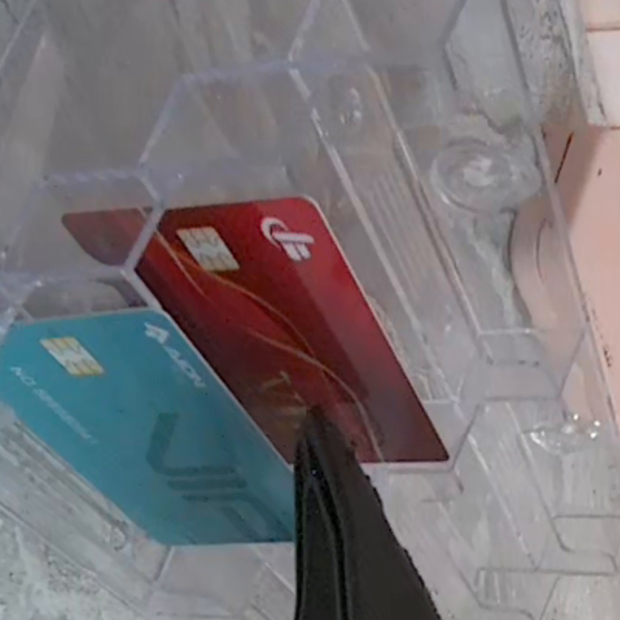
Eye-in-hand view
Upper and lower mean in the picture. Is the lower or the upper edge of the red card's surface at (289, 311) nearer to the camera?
the upper edge
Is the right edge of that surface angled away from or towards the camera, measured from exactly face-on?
towards the camera
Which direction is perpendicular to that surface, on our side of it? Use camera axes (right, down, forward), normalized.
(-0.20, 0.79, -0.58)
